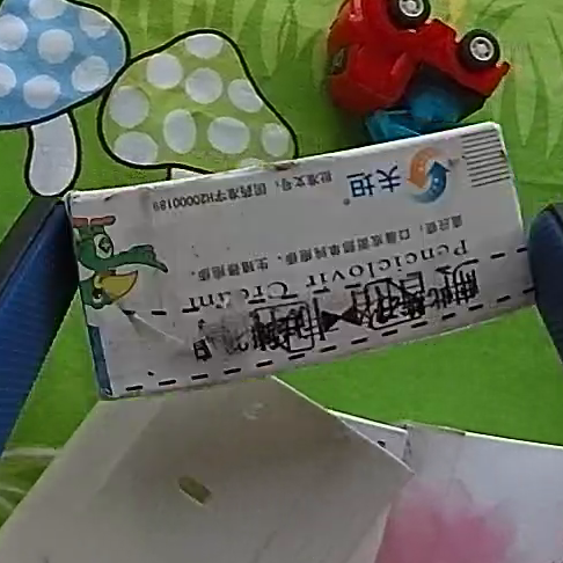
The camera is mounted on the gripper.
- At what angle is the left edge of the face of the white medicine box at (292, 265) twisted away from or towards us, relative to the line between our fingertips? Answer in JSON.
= {"direction": "towards", "degrees": 8}
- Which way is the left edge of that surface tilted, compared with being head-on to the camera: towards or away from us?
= towards
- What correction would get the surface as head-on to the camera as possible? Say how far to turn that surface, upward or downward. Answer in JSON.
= {"turn": "up", "degrees": 2}
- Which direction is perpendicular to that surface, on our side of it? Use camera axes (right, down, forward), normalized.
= [0.13, 0.05, -0.99]
